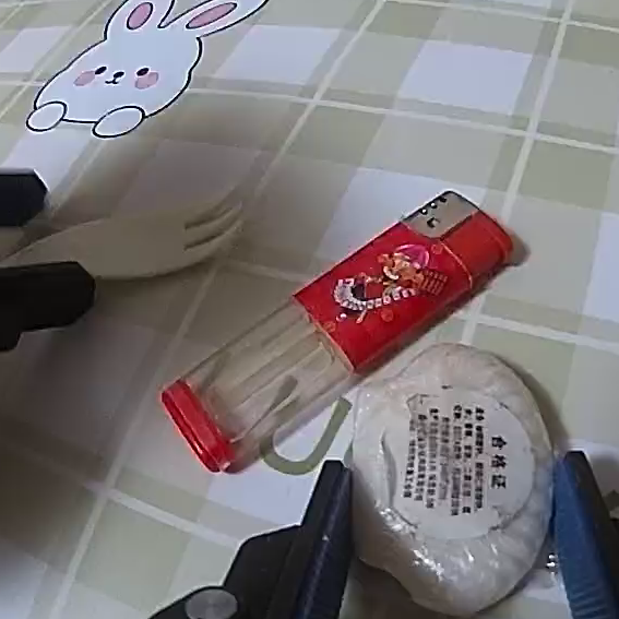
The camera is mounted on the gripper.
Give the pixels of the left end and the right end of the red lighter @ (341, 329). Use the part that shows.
(183, 441) and (503, 219)
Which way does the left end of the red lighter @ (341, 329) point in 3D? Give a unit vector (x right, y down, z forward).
x=-0.82, y=0.56, z=-0.10
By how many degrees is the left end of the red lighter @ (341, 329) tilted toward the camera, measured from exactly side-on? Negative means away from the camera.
7
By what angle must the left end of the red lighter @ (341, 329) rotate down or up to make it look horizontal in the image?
Turn it 35° up.
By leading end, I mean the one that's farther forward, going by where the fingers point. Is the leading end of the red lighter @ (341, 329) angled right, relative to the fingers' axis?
Yes.
